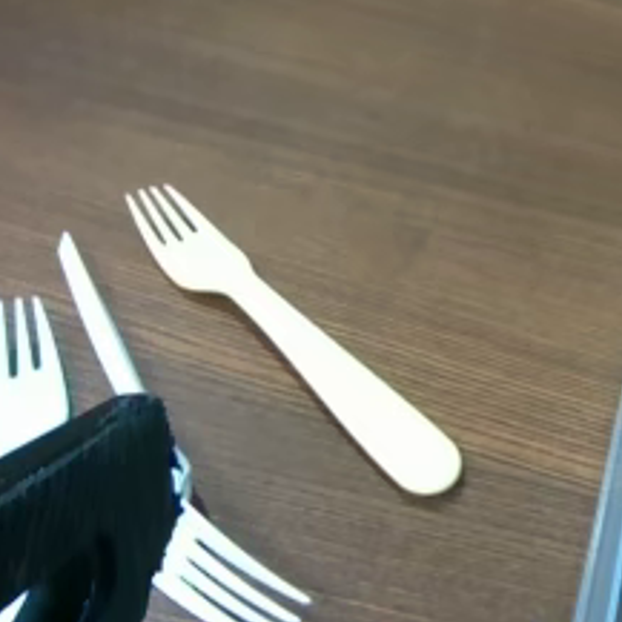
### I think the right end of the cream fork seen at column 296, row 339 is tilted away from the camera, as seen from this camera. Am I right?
Nope.

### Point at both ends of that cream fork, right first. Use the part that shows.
column 453, row 482 and column 133, row 190

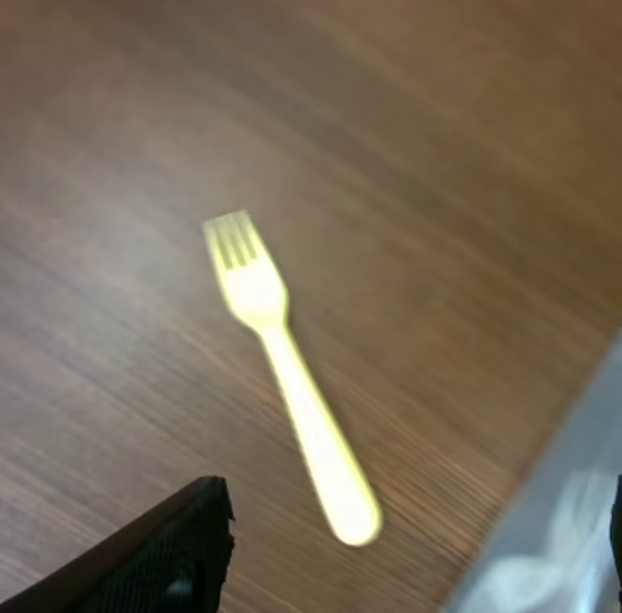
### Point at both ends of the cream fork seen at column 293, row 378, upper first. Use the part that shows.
column 222, row 215 and column 366, row 543

